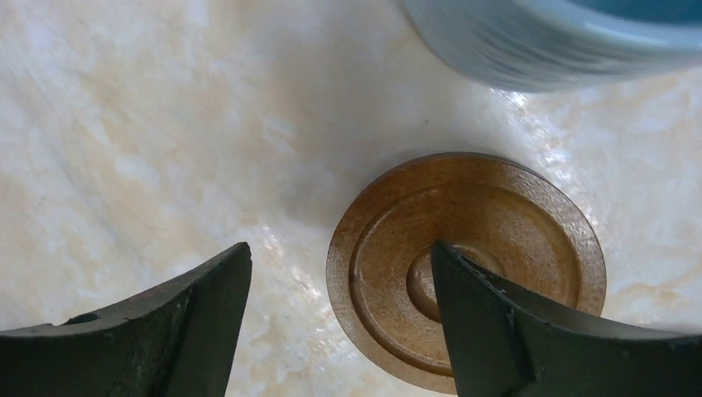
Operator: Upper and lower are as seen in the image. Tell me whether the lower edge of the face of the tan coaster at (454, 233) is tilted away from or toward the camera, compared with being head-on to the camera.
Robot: Away
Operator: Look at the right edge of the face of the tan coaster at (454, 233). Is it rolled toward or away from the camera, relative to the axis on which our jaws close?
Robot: Toward
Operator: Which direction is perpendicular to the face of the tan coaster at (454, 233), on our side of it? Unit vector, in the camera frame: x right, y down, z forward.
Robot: x=-0.21, y=0.32, z=-0.92
